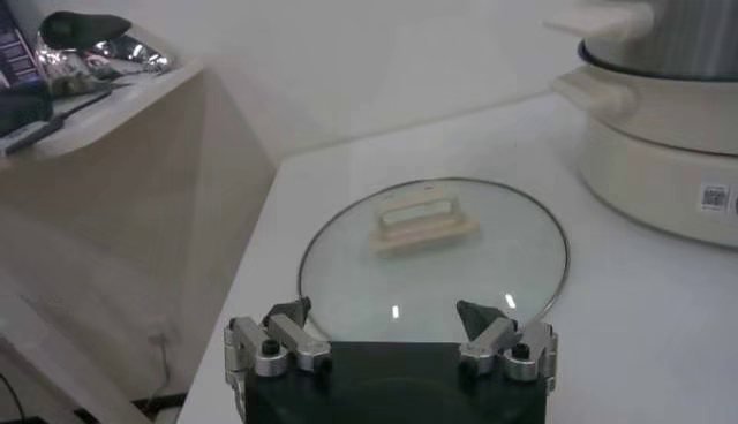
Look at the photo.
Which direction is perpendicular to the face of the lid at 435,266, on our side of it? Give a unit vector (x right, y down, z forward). (-0.24, -0.80, -0.55)
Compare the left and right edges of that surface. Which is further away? The left edge
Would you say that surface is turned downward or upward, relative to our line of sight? Upward
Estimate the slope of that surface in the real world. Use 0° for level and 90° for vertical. 1°
